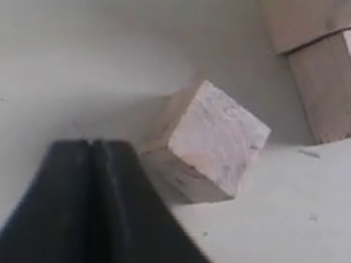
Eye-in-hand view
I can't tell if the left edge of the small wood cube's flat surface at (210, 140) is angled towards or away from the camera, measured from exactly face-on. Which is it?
Towards.
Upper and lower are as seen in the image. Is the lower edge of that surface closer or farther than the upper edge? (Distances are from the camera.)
Closer.
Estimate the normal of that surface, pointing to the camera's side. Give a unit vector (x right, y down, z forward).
(0.40, -0.16, -0.90)
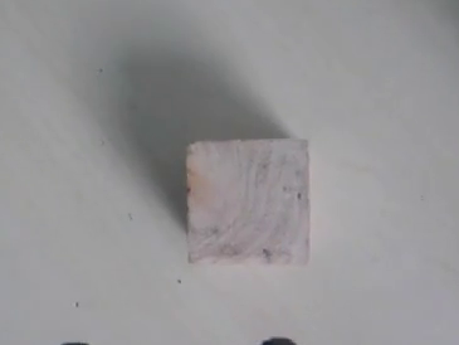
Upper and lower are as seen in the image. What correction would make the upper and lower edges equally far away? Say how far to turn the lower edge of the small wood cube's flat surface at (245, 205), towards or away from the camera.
Turn it away from the camera by 1 degree.
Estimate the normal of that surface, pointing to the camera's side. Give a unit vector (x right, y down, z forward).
(-0.08, -0.06, -0.99)
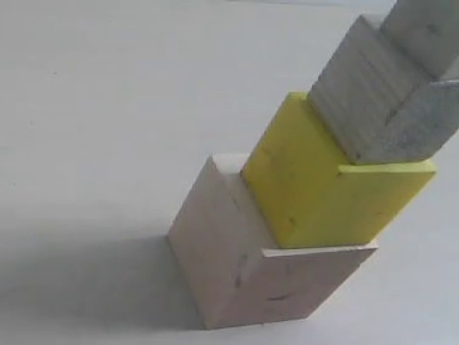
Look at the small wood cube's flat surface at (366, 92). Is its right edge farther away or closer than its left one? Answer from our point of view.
Closer.
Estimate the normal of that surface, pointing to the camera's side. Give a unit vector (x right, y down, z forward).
(-0.79, 0.01, -0.62)
